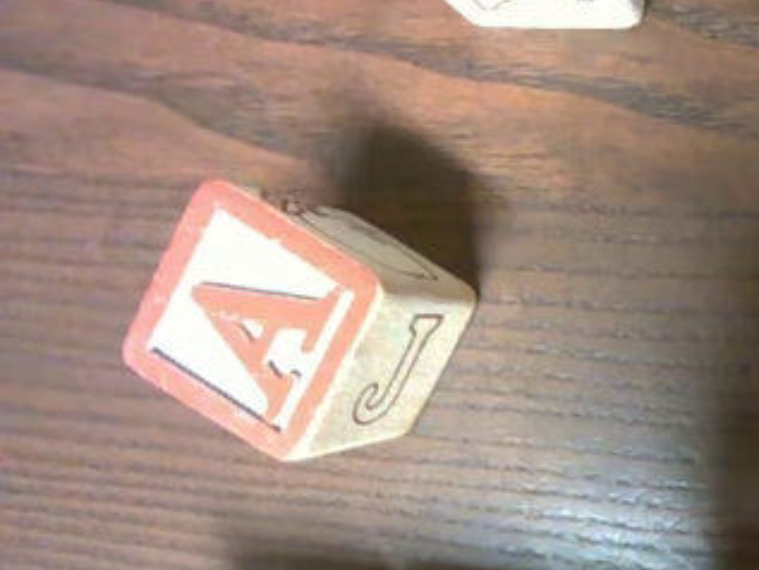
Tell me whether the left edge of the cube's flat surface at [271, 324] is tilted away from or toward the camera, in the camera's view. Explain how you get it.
Normal (right, down, forward): x=-0.51, y=-0.05, z=-0.86
Result: Away from the camera
